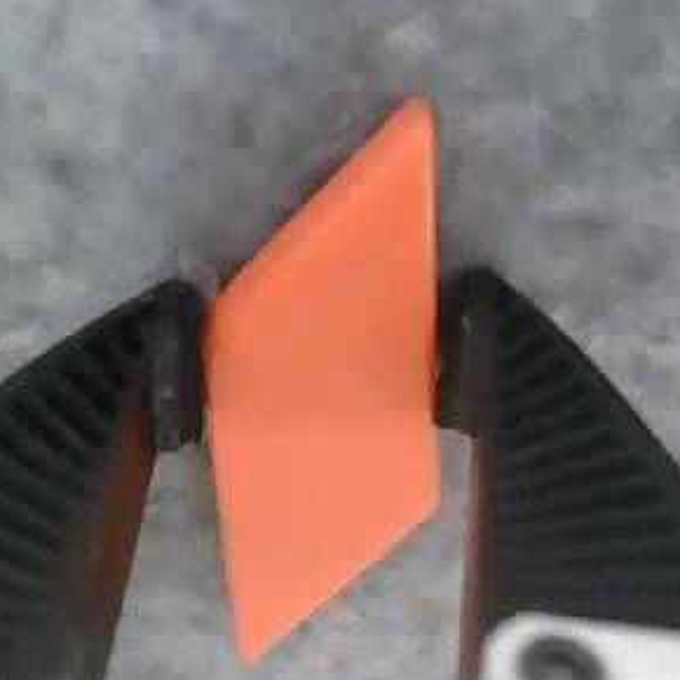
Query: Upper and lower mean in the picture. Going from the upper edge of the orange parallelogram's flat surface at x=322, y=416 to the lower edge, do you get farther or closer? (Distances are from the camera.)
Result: farther
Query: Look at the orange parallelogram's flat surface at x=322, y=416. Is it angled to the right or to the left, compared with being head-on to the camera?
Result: to the right
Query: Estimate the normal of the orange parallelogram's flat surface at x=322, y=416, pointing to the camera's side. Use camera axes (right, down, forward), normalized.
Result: x=0.14, y=0.57, z=-0.81
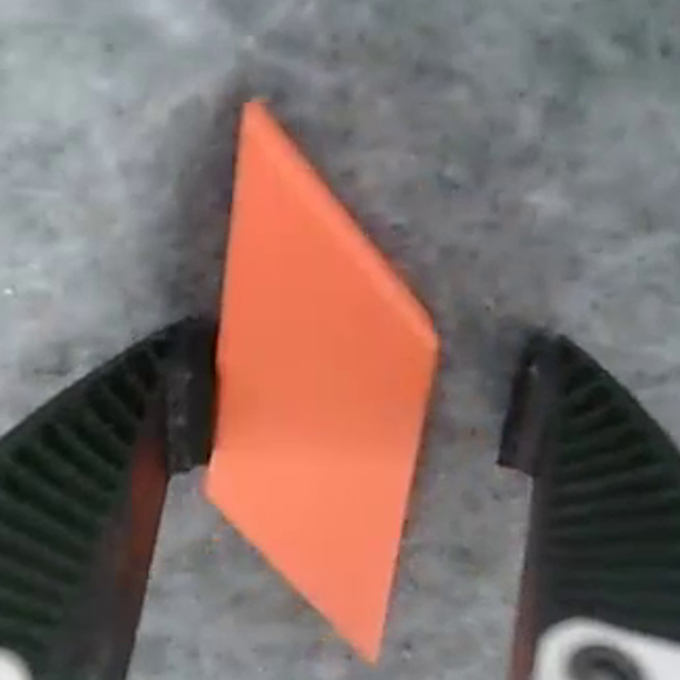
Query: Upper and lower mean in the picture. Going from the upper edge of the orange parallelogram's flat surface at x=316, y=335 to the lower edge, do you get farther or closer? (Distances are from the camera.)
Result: farther
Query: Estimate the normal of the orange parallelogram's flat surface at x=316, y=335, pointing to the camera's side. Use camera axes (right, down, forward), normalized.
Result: x=-0.10, y=0.45, z=-0.89
